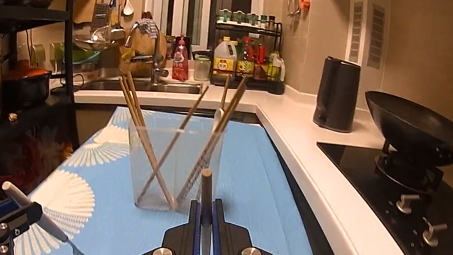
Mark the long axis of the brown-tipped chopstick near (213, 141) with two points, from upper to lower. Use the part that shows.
(248, 77) and (177, 204)
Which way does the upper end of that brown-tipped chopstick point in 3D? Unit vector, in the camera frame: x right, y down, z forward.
[0.47, -0.83, -0.31]
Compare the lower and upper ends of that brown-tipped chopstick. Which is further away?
Lower.
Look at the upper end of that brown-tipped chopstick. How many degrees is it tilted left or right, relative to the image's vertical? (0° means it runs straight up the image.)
Right by 29 degrees.
